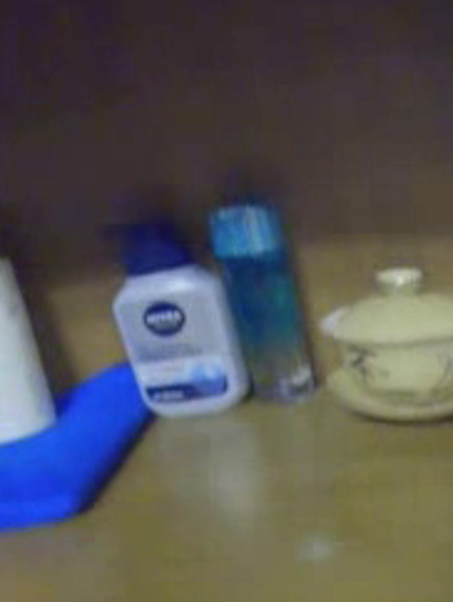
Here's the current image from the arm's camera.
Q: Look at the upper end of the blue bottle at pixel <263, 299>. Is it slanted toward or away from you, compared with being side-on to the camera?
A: toward me
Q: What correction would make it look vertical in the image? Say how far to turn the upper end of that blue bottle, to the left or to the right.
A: turn it to the right by 14°
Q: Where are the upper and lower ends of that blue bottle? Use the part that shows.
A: <236, 200> and <288, 401>
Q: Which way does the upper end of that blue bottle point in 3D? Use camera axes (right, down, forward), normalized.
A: (-0.22, -0.93, -0.31)
